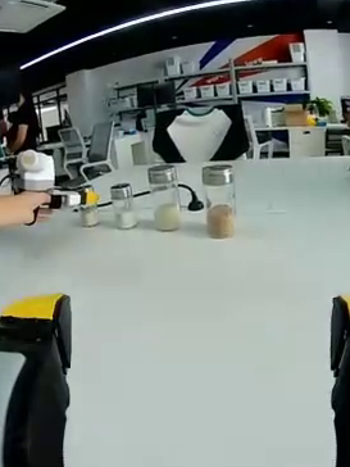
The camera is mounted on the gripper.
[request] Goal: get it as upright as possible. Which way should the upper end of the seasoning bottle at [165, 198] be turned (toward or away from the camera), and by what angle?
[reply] 0 deg
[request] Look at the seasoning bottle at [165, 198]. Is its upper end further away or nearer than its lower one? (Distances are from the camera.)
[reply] Nearer
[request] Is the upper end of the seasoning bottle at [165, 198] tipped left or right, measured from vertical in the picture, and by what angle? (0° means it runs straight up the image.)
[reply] 8 deg left
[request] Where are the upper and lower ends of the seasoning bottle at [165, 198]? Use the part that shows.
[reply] [161, 165] and [170, 231]
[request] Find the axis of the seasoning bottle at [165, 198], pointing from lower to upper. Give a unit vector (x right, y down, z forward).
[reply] [-0.13, -0.90, -0.41]
